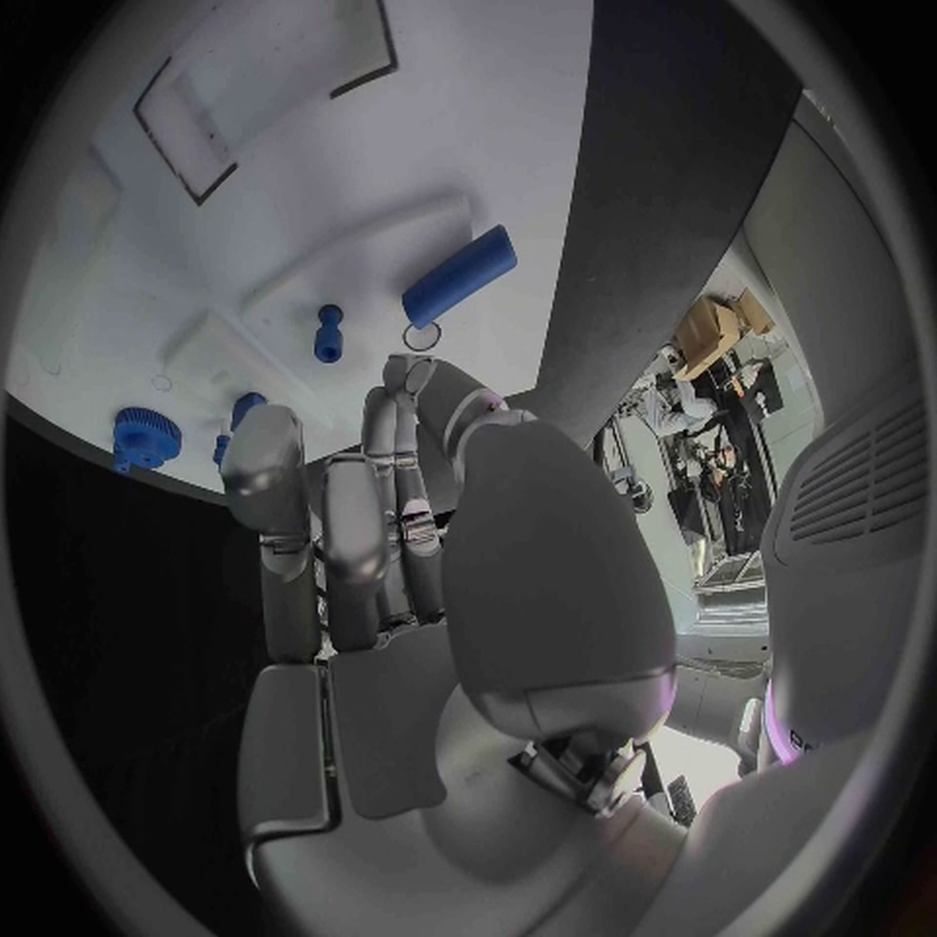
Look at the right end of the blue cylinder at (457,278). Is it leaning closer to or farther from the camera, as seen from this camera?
Closer to the camera
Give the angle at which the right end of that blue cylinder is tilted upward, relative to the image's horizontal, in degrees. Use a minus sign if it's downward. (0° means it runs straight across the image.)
37
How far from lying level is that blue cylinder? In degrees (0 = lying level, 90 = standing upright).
1 degree
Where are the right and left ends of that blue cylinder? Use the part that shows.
(509,241) and (408,317)
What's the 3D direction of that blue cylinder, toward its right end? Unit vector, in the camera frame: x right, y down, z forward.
(0.85, -0.34, -0.40)
